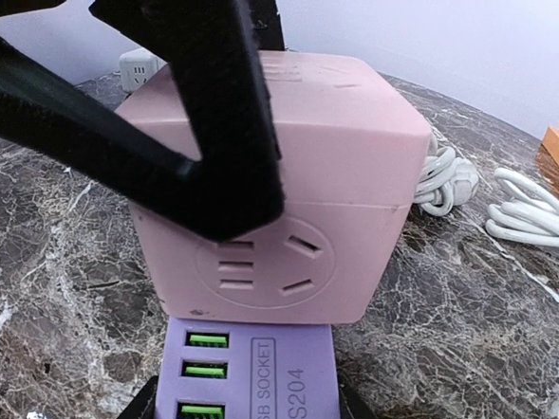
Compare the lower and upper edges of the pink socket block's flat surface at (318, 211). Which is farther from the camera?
the lower edge

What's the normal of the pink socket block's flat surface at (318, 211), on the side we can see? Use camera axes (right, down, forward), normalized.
[-0.01, 0.64, -0.77]

